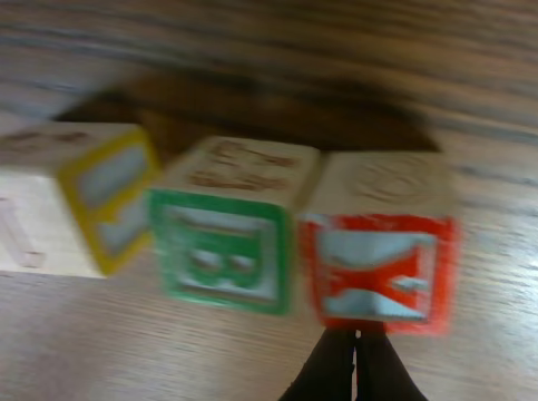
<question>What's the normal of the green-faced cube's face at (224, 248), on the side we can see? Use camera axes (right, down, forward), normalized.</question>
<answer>x=-0.30, y=0.38, z=-0.88</answer>
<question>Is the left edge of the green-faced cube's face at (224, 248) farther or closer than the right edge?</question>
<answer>farther</answer>
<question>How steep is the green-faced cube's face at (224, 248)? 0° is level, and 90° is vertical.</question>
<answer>6°</answer>
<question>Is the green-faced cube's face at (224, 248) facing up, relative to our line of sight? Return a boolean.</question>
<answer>false</answer>
